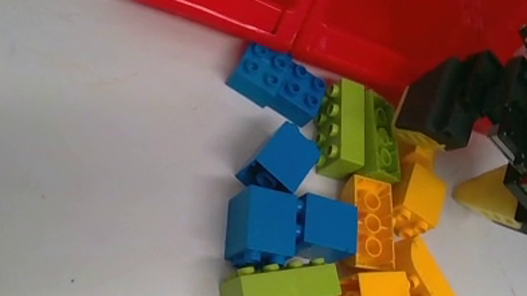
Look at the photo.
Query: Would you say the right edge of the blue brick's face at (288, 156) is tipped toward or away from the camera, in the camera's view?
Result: Away from the camera
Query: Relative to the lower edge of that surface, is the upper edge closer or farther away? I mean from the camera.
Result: Farther away
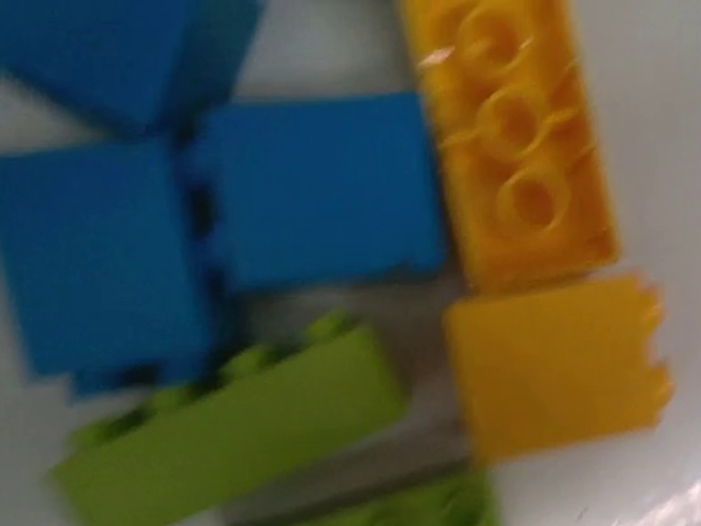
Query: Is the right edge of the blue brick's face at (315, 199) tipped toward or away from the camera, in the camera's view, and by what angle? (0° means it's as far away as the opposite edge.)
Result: Toward the camera by 8 degrees
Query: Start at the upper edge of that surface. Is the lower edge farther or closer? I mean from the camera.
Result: Closer
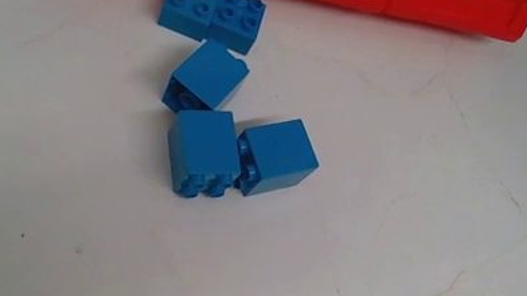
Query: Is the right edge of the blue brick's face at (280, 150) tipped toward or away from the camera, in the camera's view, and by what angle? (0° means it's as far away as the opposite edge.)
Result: Away from the camera by 26 degrees
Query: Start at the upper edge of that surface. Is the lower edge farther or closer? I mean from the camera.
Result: Closer
